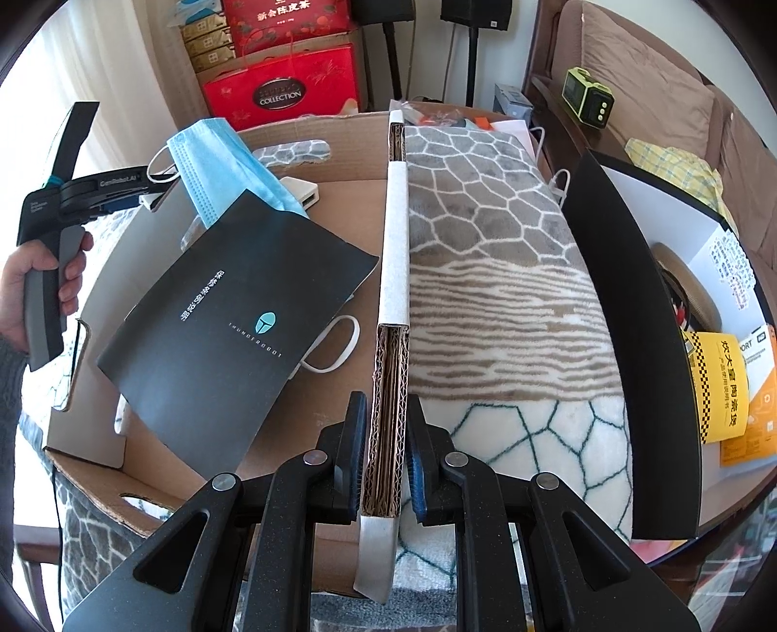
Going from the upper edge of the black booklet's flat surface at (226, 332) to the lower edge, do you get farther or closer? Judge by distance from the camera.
closer
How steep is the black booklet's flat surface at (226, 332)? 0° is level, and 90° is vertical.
7°
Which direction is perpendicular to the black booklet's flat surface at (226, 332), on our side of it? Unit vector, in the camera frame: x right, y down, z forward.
(0.11, -0.50, -0.86)
